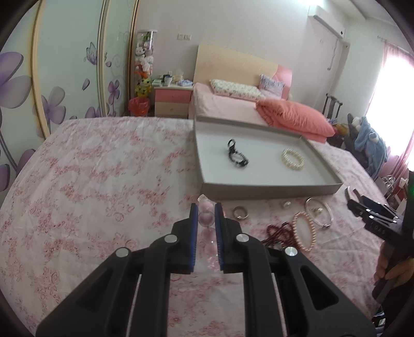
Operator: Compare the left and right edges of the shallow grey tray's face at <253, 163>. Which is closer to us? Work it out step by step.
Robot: Normal (right, down, forward): (0.18, -0.73, -0.66)
Result: the left edge
